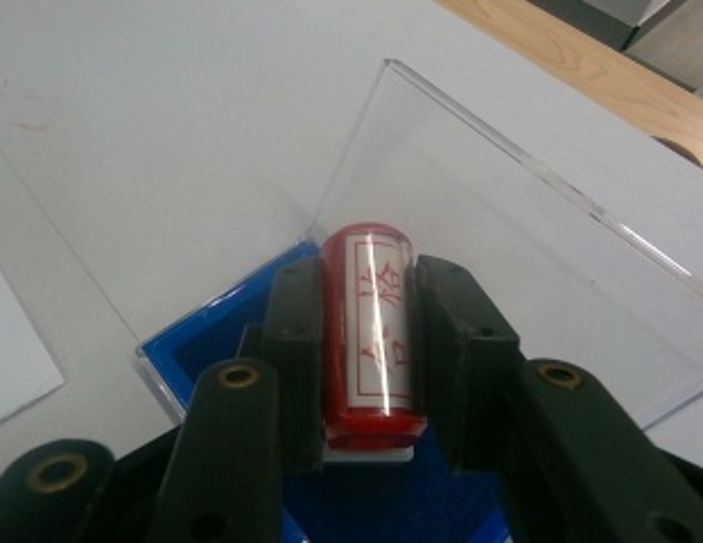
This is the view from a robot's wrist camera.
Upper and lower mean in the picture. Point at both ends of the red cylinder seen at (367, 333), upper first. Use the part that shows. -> (364, 224) and (369, 449)
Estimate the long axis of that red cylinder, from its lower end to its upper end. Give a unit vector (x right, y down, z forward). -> [-0.01, -0.88, 0.47]
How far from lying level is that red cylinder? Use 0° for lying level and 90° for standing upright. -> 5°.
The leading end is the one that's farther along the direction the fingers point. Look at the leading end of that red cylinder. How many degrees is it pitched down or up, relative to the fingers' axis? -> 44° up.
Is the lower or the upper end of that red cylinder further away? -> Upper.
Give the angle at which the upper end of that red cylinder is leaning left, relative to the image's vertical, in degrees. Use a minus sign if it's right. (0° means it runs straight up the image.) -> 1
